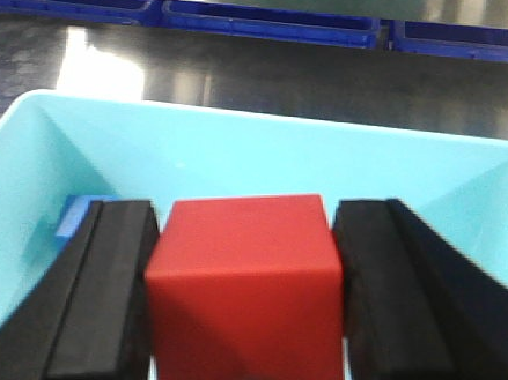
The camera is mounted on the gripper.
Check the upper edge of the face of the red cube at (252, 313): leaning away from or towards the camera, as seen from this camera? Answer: Towards the camera.
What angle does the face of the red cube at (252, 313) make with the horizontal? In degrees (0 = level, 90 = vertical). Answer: 69°.
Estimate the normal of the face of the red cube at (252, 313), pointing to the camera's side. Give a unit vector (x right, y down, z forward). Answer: (0.01, 0.47, -0.88)
